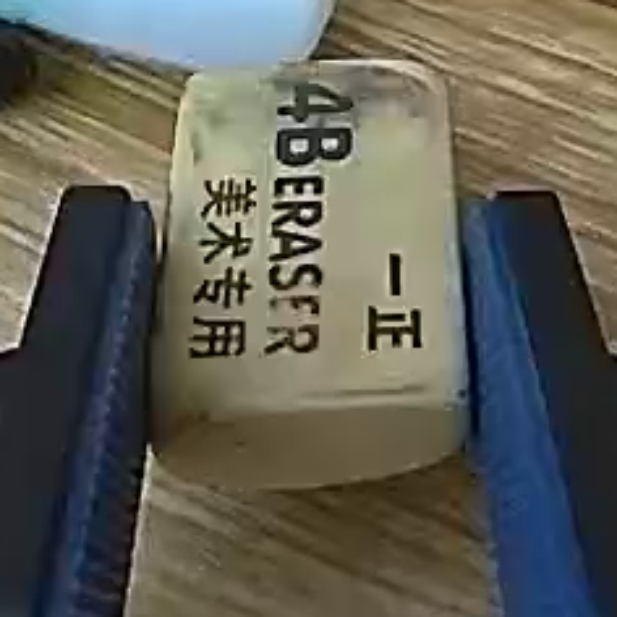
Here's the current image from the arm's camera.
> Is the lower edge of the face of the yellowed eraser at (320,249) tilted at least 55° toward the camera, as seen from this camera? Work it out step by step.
Normal (right, down, forward): [-0.09, -0.58, -0.81]
Result: no
